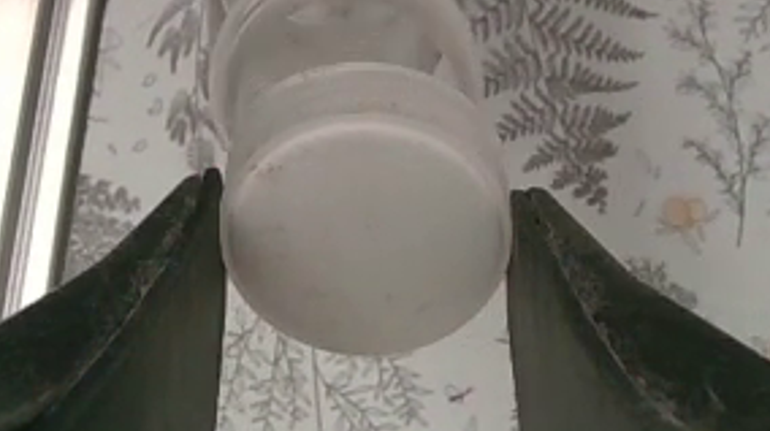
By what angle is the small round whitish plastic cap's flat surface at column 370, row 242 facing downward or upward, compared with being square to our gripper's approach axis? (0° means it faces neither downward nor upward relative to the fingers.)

Up by 27 deg

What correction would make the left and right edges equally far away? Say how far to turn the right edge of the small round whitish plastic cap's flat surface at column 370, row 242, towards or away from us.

Turn it towards us by 1 deg

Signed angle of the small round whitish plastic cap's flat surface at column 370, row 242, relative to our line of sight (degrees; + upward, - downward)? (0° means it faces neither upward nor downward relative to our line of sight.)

-32

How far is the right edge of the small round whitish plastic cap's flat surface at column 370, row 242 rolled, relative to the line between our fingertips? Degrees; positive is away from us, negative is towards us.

2

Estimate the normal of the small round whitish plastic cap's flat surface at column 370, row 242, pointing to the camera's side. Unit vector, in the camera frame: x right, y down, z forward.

[0.02, 0.51, -0.86]

